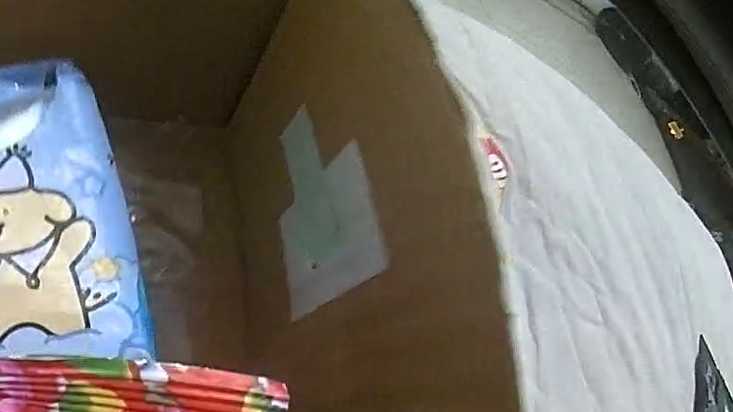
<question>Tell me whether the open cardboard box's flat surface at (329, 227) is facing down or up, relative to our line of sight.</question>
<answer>up</answer>
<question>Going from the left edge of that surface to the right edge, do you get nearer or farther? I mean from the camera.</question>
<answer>nearer</answer>
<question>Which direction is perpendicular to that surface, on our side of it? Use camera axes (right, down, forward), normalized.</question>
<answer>(-0.82, -0.15, -0.55)</answer>
